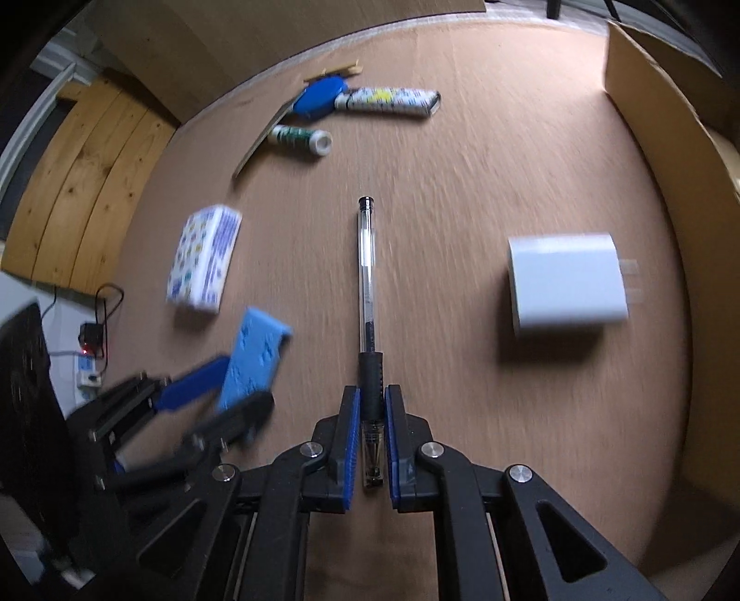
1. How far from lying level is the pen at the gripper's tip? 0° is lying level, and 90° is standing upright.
3°
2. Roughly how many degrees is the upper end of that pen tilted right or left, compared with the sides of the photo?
left by 2°
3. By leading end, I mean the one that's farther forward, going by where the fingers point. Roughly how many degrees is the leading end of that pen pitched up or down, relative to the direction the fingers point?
up by 60°
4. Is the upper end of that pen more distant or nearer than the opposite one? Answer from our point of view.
more distant
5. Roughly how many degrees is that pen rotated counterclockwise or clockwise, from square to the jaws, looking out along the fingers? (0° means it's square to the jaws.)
counterclockwise by 2°
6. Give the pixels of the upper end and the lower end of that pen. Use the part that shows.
x=365, y=196 and x=374, y=487
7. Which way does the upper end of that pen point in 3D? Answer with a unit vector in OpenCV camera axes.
(-0.03, -0.95, 0.32)
